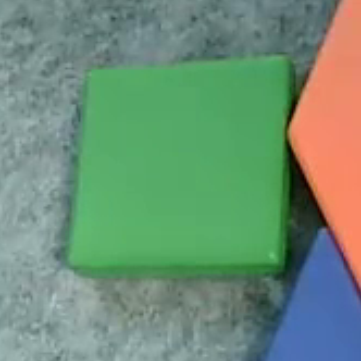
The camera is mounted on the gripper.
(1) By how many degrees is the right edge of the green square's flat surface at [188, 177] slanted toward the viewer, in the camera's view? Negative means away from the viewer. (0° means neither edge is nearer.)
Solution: 20
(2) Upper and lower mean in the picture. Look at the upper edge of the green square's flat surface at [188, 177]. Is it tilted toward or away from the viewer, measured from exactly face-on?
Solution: Away.
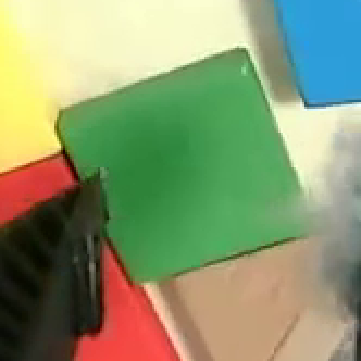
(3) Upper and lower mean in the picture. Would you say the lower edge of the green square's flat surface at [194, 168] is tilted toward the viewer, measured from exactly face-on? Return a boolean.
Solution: False
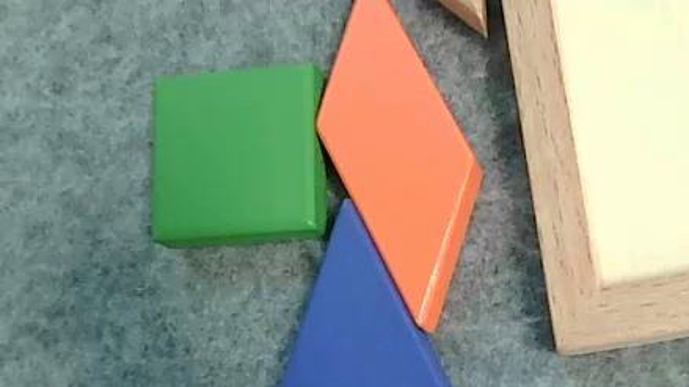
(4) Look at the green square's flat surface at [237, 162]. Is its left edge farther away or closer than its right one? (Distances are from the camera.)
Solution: Farther away.
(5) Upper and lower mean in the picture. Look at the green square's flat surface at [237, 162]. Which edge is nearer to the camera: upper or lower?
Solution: Lower.
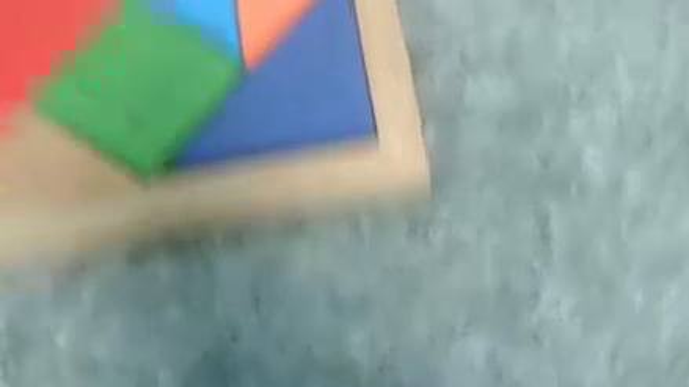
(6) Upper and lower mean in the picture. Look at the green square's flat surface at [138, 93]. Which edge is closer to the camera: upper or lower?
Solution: Lower.
